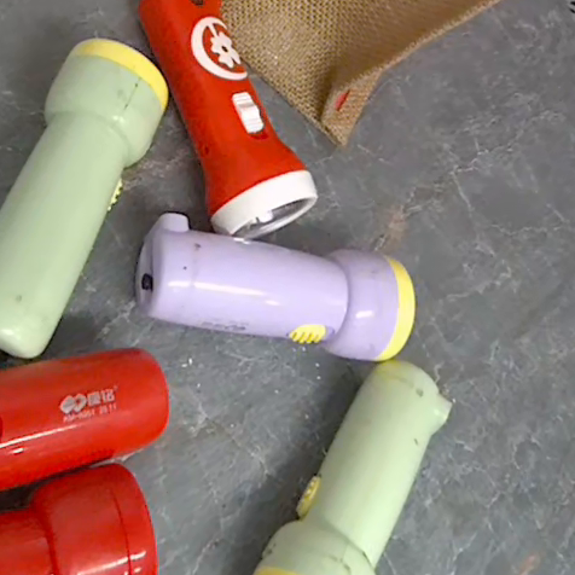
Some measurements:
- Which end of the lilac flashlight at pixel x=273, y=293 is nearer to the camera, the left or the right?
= Left
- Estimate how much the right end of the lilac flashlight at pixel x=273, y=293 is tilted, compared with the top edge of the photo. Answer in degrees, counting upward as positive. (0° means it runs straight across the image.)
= -10
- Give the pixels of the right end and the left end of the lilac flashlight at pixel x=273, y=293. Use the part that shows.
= x=413, y=319 and x=136, y=268
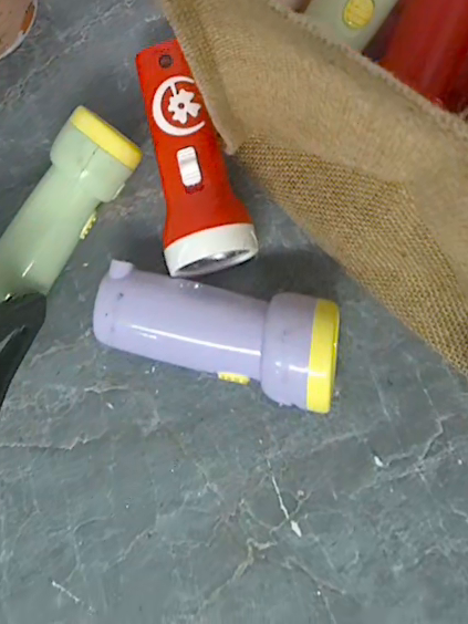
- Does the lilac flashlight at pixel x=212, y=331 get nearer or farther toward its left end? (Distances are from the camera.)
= Farther
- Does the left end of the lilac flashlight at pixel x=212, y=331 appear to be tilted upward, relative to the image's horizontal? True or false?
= True
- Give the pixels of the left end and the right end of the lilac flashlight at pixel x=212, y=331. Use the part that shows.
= x=95, y=301 and x=334, y=363
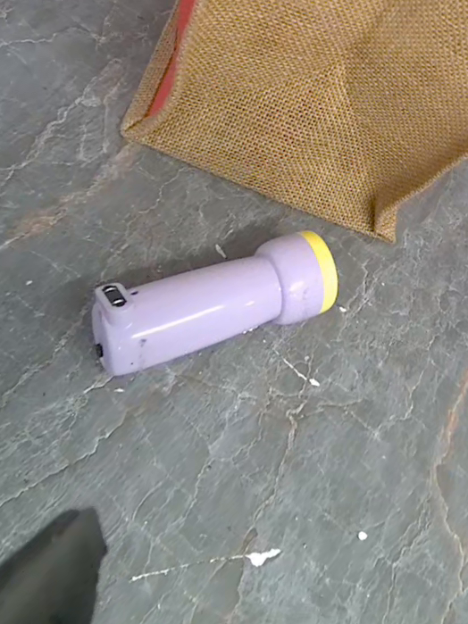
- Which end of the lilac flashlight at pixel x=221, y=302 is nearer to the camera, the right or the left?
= Left
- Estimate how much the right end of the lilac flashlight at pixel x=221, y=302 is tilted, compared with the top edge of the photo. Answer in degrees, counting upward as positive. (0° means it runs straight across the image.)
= 18
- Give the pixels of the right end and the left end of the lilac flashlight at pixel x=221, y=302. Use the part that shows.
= x=334, y=266 and x=95, y=342
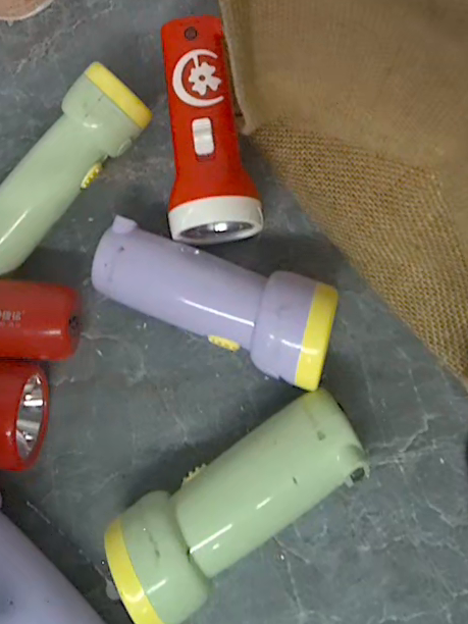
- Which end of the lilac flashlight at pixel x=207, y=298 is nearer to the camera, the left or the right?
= Right
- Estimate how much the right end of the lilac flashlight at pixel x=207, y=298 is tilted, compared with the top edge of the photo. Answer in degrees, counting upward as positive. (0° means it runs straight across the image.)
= -22
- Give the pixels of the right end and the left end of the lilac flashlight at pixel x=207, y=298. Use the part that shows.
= x=327, y=347 and x=95, y=251
